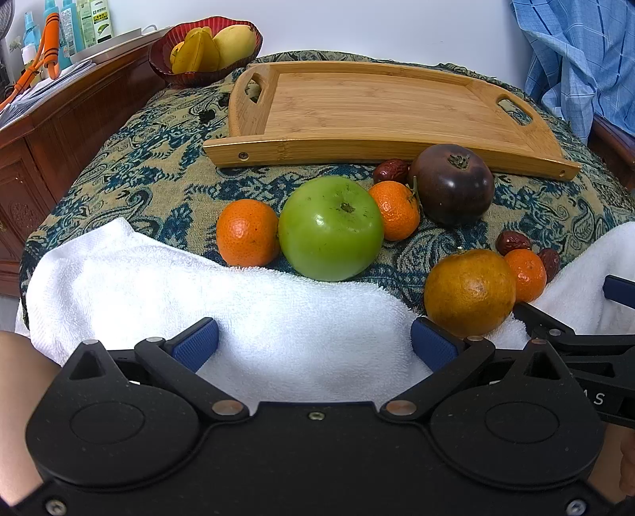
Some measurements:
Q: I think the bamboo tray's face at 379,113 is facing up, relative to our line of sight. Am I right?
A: yes
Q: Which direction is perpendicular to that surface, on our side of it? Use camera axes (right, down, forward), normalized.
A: x=0.00, y=-0.62, z=-0.78
